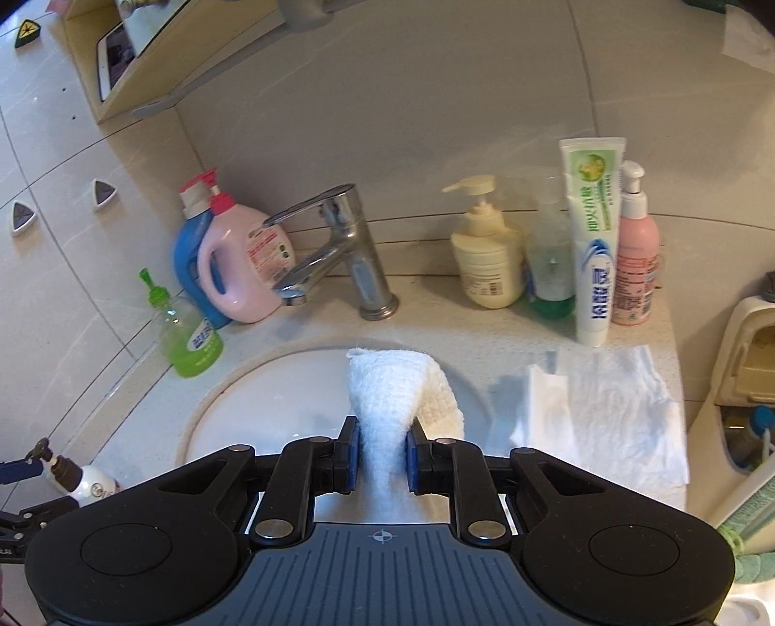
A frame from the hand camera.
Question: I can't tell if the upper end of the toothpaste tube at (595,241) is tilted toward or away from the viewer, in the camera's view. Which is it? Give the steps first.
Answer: Ends: upper (589,136); lower (590,346)
Axis, lower to upper (right, down, forward): x=-0.24, y=-0.84, z=-0.49
Result: Toward the viewer

